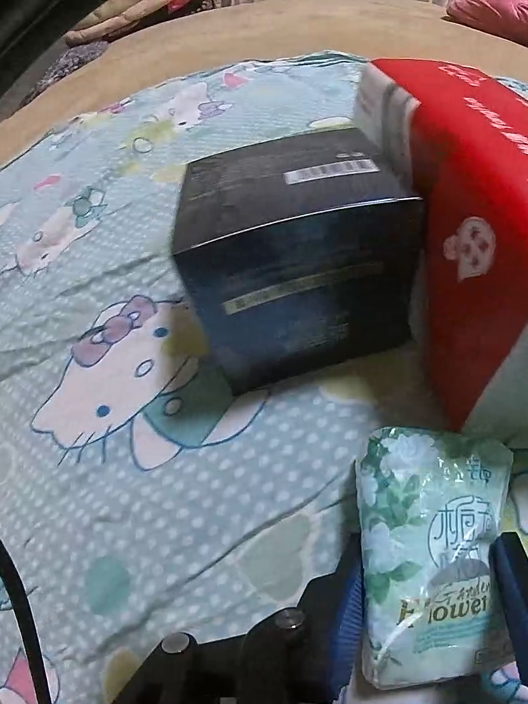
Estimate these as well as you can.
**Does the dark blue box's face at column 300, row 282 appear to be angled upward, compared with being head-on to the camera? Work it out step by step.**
Normal (right, down, forward): [0.16, 0.70, -0.70]
Result: No.

